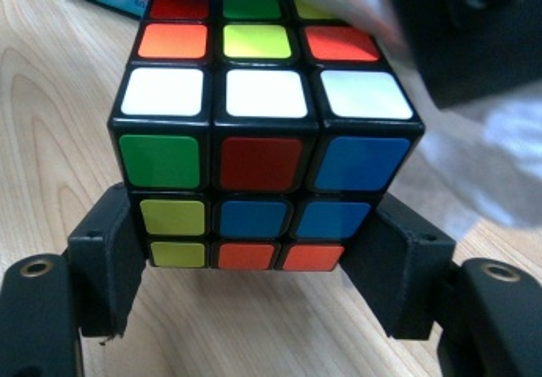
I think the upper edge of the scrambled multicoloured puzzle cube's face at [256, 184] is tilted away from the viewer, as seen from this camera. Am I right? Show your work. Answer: Normal (right, down, forward): (0.10, 0.75, -0.65)
Result: Nope
